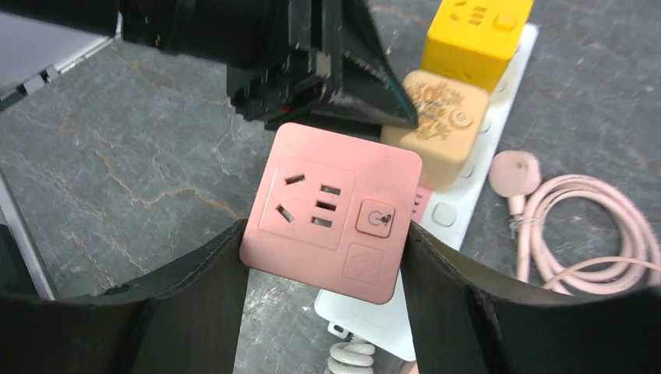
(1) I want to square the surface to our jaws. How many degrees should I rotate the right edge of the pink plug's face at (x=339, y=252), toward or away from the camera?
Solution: Turn it 3 deg away from the camera.
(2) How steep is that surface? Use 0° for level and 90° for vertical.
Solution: 10 deg.
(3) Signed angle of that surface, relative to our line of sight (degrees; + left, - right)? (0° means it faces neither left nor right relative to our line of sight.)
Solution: 1
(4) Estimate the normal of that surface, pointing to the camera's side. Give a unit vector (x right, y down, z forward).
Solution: [-0.05, -0.17, -0.98]
